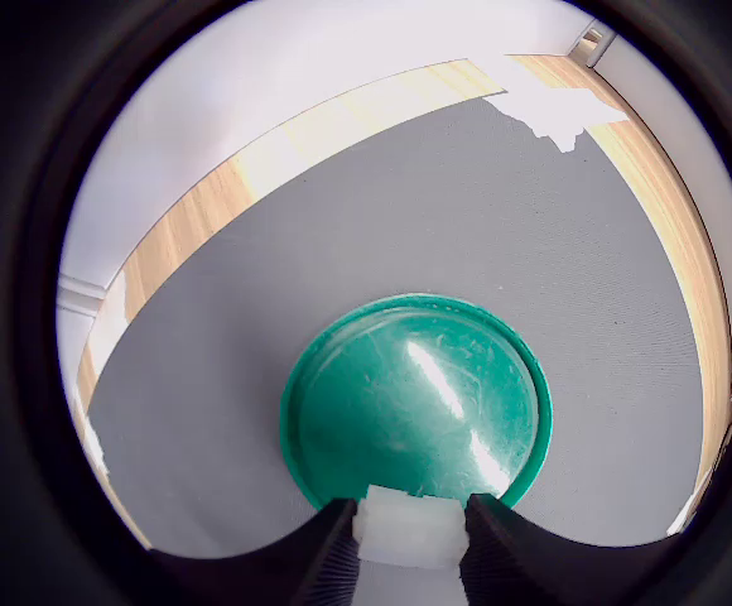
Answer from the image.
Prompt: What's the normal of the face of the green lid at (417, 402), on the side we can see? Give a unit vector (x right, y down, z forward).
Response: x=-0.03, y=-0.14, z=-0.99

